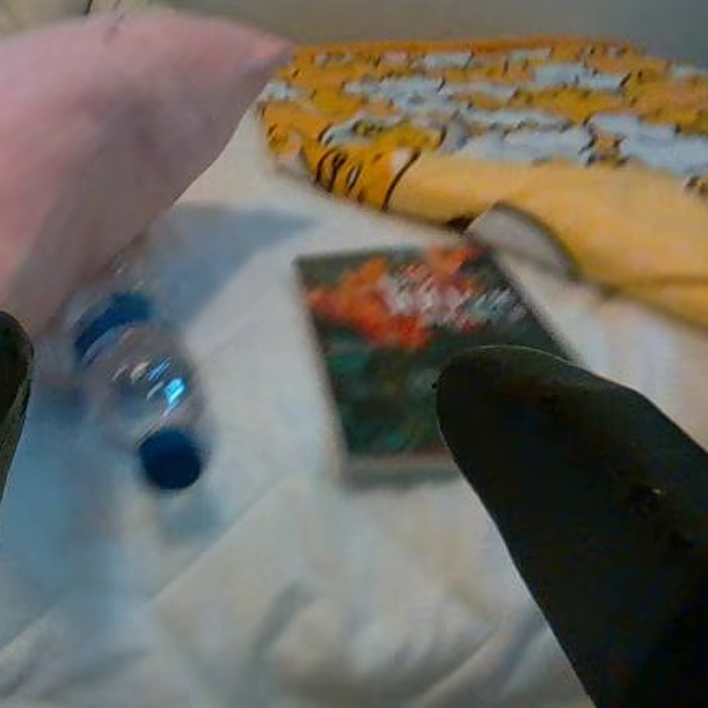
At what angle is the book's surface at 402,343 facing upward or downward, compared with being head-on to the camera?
54° upward.
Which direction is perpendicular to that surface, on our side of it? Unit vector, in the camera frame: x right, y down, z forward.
x=0.06, y=-0.80, z=-0.60
